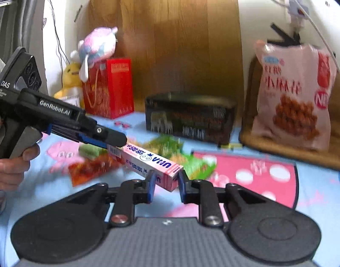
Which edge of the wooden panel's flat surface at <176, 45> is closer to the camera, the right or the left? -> Right
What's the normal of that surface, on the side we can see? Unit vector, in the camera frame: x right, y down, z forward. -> [-0.51, 0.40, -0.77]
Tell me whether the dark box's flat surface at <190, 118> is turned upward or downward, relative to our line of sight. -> Down
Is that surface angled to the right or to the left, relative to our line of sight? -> Left
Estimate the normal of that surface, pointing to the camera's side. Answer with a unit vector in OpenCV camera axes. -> [-0.47, 0.31, -0.83]
